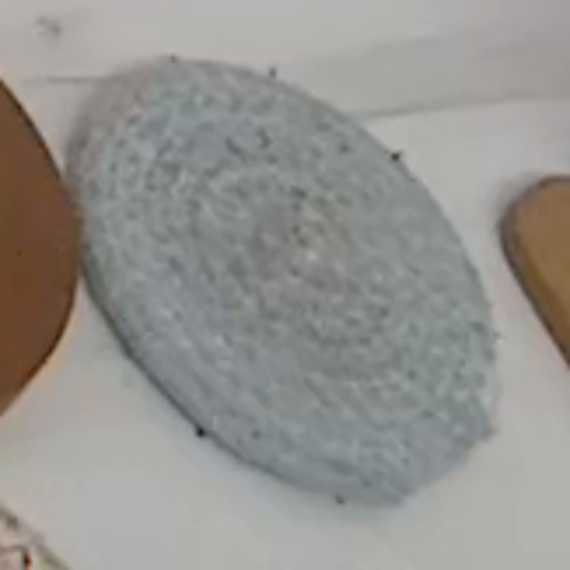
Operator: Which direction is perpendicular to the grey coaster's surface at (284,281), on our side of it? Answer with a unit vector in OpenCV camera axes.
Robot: (0.52, -0.59, -0.62)
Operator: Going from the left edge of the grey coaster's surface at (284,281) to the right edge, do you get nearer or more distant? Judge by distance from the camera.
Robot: more distant
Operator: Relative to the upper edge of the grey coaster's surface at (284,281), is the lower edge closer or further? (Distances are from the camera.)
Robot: closer
